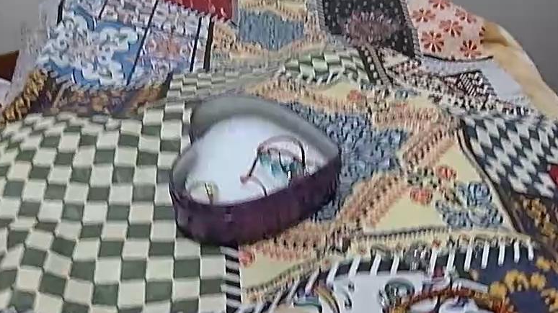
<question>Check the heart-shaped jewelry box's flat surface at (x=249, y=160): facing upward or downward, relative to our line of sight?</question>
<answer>upward</answer>
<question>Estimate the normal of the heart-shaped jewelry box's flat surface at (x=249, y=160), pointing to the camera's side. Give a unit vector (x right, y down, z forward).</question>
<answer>(-0.07, -0.78, -0.62)</answer>
